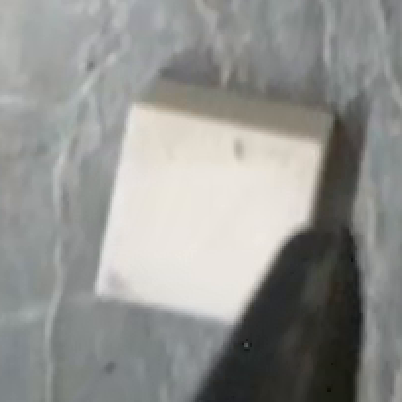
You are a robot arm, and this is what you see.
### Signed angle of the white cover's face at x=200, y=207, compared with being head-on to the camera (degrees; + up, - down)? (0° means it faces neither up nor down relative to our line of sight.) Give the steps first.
Normal (right, down, forward): [-0.26, 0.38, -0.89]
Result: -23

